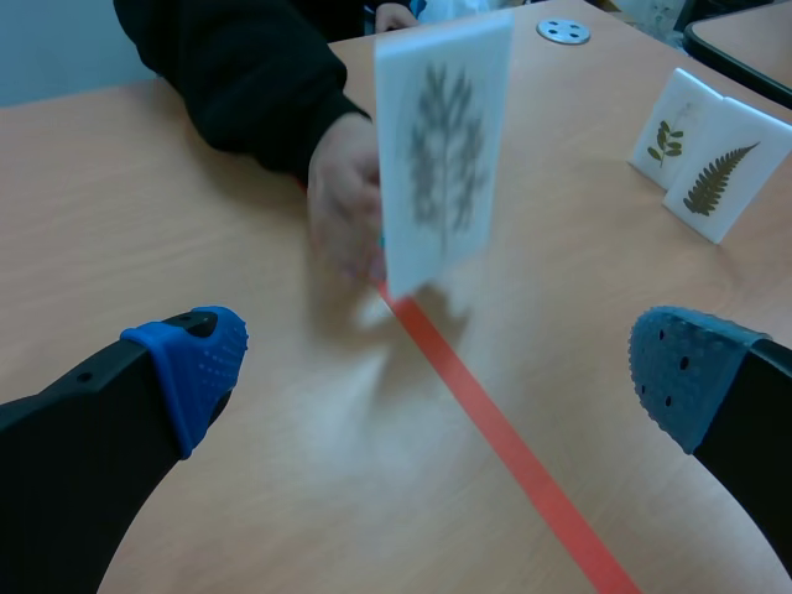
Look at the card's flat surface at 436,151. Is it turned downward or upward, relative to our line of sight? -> Down
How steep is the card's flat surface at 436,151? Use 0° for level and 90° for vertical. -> 78 degrees
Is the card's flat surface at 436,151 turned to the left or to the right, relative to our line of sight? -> Right
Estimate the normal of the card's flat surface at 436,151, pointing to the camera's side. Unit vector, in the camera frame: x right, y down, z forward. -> (0.63, 0.51, -0.59)
